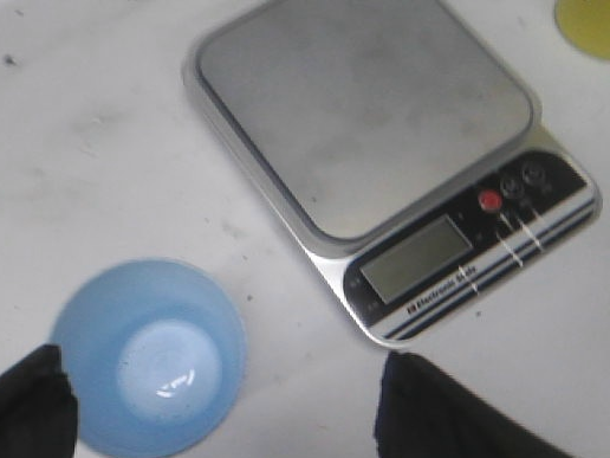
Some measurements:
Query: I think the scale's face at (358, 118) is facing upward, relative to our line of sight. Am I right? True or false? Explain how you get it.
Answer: Normal (right, down, forward): (0.13, -0.34, -0.93)
Result: true
